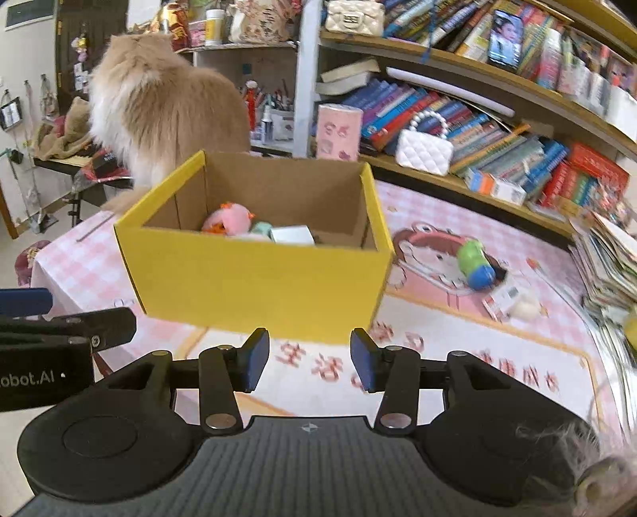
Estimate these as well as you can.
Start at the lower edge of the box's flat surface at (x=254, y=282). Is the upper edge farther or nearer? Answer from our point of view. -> nearer
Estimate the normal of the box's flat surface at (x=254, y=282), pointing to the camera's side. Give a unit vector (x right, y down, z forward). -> x=-0.06, y=0.60, z=-0.80
